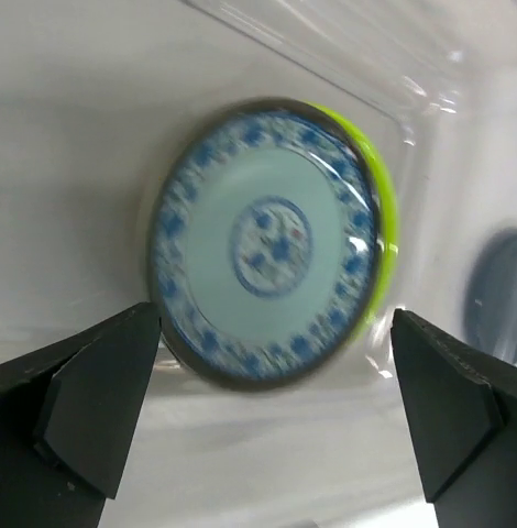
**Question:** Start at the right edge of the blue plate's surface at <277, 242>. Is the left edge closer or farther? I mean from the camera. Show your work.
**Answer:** Normal (right, down, forward): [0.49, 0.17, -0.86]
Result: closer

